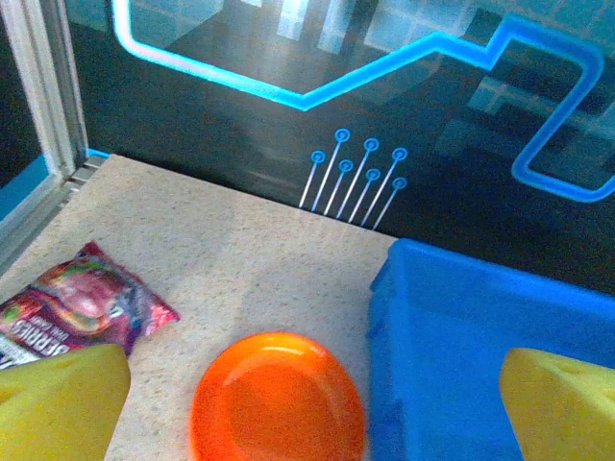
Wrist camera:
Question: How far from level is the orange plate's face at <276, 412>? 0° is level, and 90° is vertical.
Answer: 2°

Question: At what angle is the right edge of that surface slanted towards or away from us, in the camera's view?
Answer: Away by 12°

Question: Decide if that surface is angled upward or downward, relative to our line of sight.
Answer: Up

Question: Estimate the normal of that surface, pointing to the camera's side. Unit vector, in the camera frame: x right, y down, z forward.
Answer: (0.27, -0.63, -0.73)

